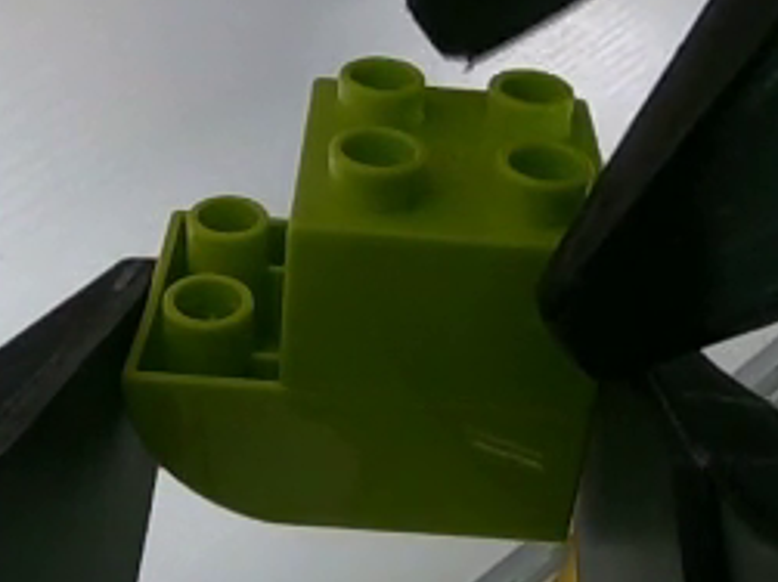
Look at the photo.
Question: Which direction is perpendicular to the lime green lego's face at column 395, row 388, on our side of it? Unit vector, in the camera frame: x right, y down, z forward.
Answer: (-0.01, 0.59, -0.81)

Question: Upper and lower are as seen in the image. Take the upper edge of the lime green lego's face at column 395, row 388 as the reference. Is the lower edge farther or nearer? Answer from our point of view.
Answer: farther

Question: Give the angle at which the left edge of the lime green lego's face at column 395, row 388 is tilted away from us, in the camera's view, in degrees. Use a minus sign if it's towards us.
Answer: 0

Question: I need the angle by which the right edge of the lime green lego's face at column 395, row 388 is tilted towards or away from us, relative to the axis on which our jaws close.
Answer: 0 degrees

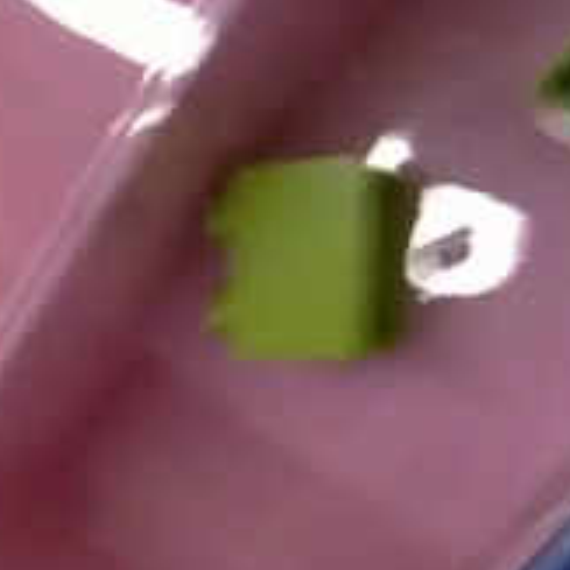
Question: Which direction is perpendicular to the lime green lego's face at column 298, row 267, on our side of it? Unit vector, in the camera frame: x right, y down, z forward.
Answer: (-0.23, -0.01, -0.97)

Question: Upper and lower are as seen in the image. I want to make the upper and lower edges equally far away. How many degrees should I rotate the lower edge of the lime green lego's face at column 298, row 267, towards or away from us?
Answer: turn it 1 degree away from us

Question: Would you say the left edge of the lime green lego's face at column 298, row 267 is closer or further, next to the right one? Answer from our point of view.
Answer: further

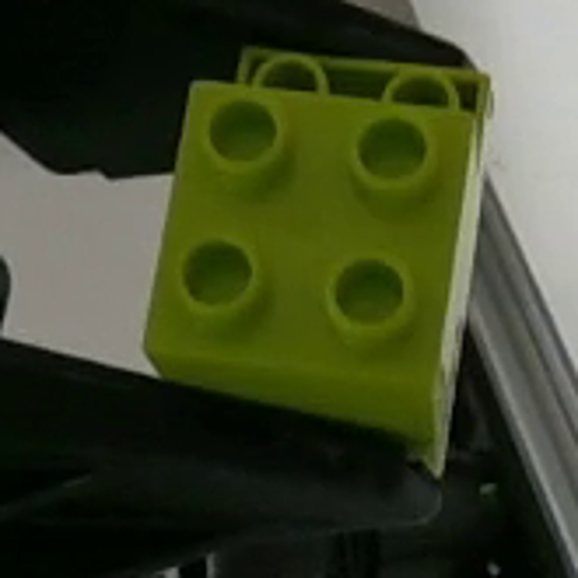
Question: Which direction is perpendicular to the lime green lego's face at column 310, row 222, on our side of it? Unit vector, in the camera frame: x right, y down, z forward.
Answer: (-0.16, -0.35, -0.92)

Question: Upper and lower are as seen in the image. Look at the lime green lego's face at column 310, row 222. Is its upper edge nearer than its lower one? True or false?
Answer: false

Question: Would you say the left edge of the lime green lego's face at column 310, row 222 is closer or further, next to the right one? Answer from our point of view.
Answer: further

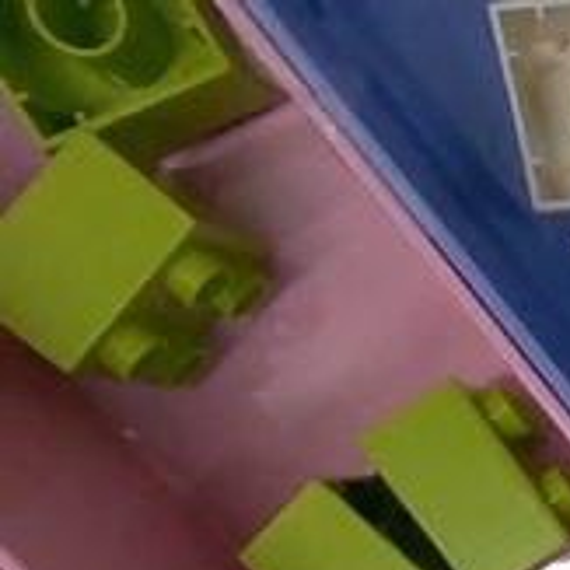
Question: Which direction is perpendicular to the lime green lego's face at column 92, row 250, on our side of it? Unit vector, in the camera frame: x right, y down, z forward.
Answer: (-0.29, -0.10, -0.95)

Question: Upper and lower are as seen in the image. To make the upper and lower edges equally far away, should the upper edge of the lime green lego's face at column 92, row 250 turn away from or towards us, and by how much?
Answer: turn it 6 degrees towards us

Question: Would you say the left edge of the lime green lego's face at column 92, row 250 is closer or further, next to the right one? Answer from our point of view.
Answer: further

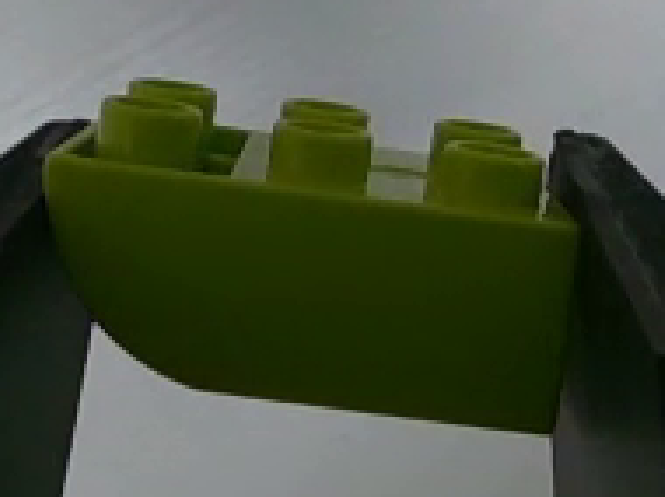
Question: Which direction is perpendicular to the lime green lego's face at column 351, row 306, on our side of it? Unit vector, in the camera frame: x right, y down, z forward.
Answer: (-0.11, 0.53, -0.84)

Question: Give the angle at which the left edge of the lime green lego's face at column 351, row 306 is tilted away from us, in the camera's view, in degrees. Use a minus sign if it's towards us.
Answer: 7

